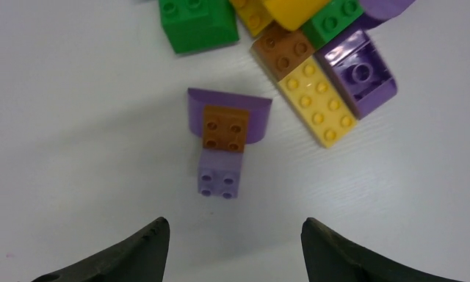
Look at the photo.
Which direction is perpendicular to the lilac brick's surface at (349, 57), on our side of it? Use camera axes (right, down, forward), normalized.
x=-0.03, y=0.18, z=-0.98
